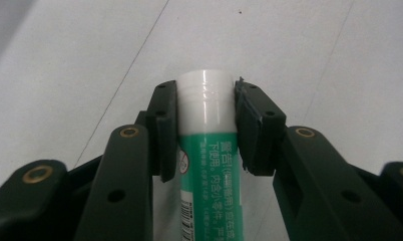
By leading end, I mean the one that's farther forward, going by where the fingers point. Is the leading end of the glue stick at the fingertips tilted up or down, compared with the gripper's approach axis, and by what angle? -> up by 59°
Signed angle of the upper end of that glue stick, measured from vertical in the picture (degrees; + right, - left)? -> -1
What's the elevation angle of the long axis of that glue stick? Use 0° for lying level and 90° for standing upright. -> 5°
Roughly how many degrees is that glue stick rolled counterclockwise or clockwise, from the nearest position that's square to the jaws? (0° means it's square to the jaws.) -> 0°
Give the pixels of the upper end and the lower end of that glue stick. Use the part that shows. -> (x=207, y=70) and (x=209, y=240)
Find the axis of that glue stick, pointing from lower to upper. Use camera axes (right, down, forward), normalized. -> [-0.01, -0.97, 0.23]
